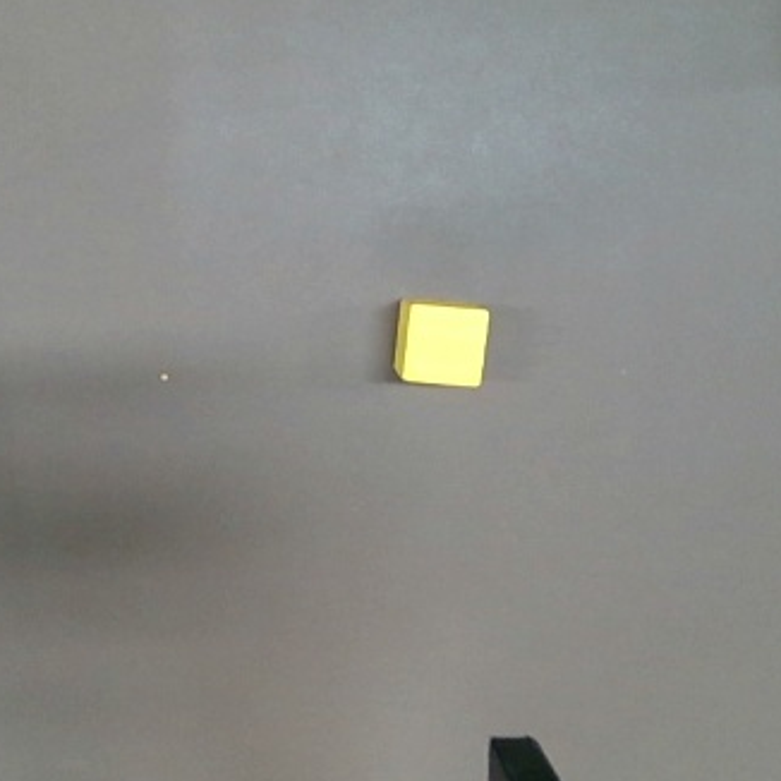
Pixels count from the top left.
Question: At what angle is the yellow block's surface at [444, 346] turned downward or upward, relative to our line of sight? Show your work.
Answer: Normal (right, down, forward): (0.01, 0.10, -0.99)
Result: Down by 3 degrees.

